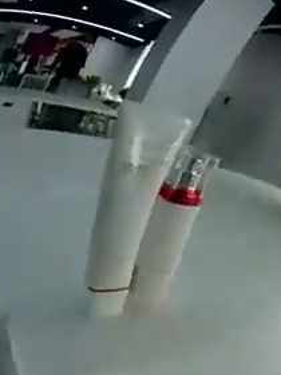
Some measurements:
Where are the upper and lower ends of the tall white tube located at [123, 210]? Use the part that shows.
[159, 109] and [102, 315]

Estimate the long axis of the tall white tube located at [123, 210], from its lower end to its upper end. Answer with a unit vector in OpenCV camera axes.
(0.28, -0.92, -0.27)

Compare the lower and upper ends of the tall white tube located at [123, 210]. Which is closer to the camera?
the upper end

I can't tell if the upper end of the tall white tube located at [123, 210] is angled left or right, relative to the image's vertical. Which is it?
right

